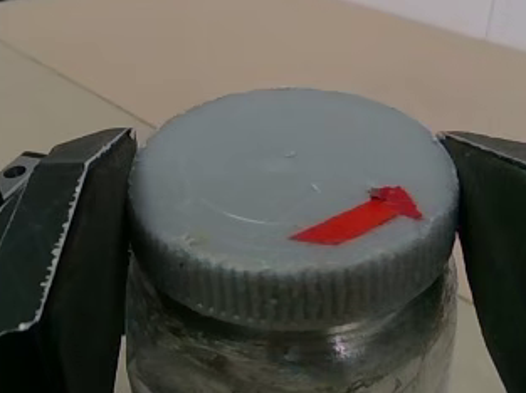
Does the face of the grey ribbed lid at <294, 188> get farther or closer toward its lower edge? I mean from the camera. Closer.
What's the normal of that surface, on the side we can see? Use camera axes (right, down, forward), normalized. [-0.01, -0.80, -0.60]
